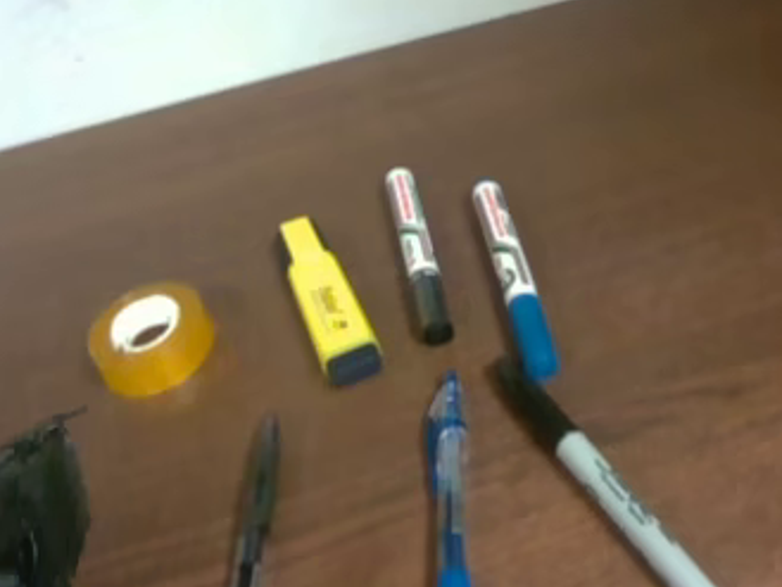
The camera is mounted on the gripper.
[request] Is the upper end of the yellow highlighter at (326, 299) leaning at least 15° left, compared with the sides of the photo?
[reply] Yep.
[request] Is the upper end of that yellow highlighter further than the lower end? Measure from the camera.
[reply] Yep.
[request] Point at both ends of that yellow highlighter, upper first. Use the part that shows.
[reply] (291, 220) and (361, 379)
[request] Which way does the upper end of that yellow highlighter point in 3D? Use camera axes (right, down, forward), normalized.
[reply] x=-0.33, y=-0.60, z=0.73
